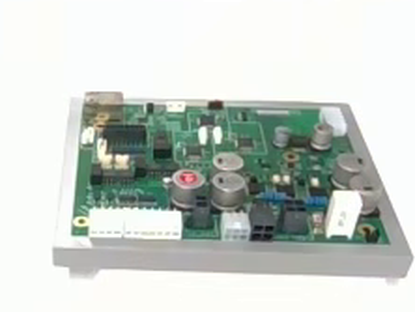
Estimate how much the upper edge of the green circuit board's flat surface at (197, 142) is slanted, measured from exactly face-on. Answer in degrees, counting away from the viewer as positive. 59
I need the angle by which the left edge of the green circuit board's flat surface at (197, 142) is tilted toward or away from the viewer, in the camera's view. Toward by 8°.
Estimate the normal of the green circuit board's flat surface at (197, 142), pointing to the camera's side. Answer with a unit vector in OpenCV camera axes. [0.08, -0.84, -0.53]
